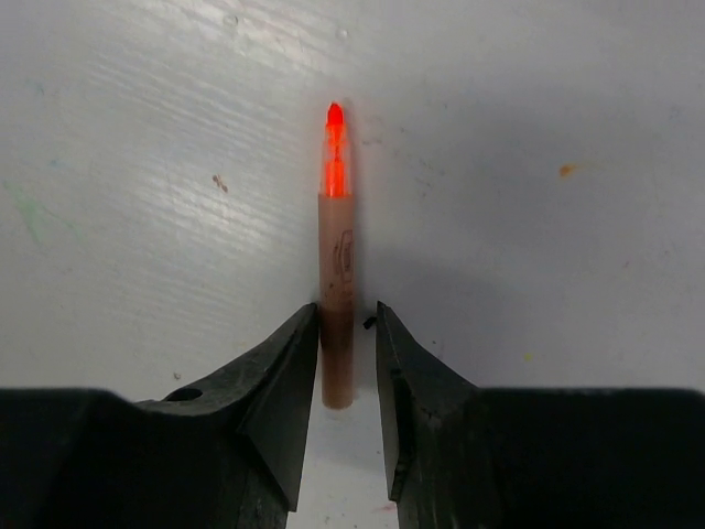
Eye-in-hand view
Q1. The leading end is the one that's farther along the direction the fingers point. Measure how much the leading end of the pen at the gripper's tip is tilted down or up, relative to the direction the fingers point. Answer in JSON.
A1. {"direction": "up", "degrees": 59}

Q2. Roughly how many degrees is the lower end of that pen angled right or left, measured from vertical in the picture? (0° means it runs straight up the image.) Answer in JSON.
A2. {"direction": "none", "degrees": 0}

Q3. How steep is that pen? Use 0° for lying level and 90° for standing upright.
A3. 2°.

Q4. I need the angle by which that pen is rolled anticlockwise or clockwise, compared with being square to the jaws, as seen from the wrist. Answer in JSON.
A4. {"direction": "clockwise", "degrees": 1}

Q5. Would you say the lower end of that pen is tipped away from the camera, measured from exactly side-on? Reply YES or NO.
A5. YES

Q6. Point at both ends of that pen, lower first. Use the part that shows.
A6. x=337, y=408 and x=335, y=103

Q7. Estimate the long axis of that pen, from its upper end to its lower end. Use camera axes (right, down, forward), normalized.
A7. [-0.01, 0.94, 0.33]

